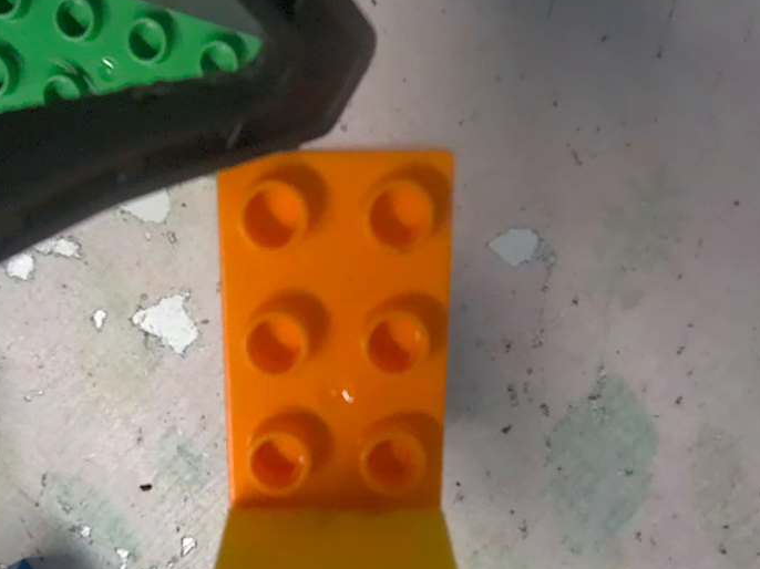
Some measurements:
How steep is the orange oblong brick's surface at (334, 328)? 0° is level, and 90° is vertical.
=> 5 deg.
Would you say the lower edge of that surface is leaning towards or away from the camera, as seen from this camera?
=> Away.
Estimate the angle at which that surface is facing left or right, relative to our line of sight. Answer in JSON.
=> {"direction": "right", "degrees": 2}
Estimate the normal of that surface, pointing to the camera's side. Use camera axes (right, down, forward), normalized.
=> (0.10, 0.13, -0.99)
